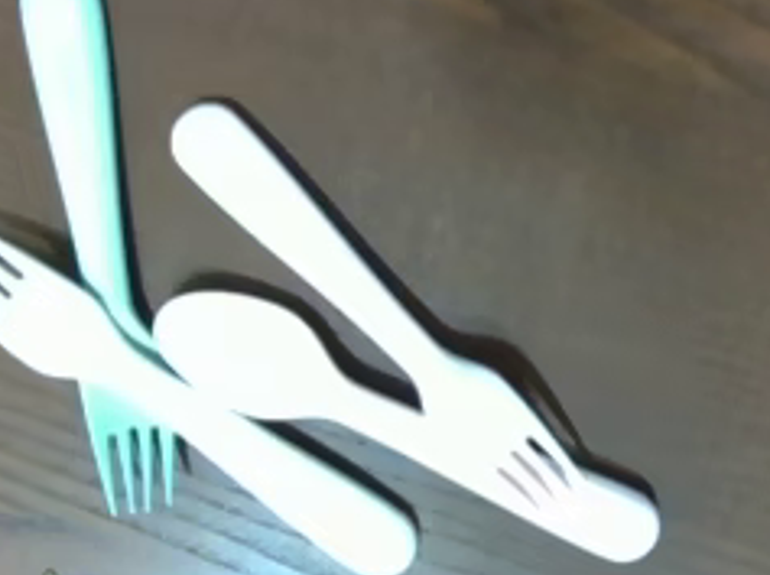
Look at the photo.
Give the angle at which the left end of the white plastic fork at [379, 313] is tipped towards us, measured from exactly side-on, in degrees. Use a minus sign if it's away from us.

-8

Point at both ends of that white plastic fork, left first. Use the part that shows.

[181, 116] and [573, 504]

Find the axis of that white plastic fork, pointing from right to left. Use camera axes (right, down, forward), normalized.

x=-0.70, y=-0.70, z=0.14

